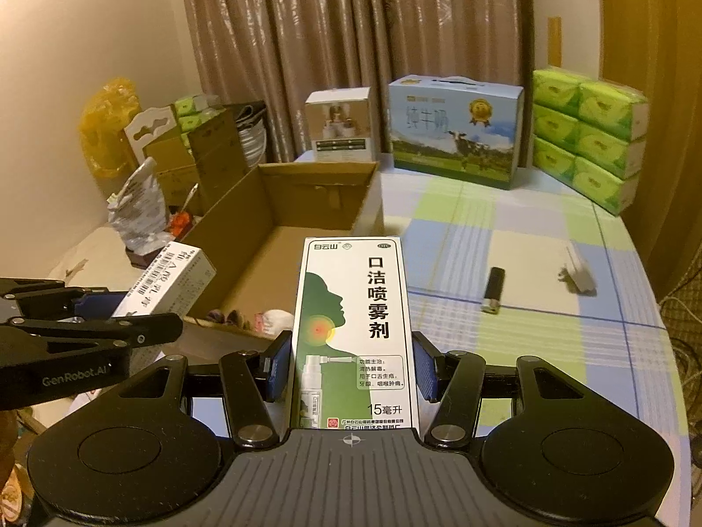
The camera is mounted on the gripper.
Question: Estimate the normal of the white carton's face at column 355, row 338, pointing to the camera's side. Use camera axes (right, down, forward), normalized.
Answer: [-0.04, -0.64, -0.77]

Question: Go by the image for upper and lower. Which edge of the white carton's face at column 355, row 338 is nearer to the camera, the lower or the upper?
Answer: lower

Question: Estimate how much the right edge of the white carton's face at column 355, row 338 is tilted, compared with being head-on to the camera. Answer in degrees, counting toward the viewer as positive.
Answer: 2

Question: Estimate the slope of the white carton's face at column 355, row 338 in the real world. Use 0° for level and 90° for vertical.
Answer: 10°

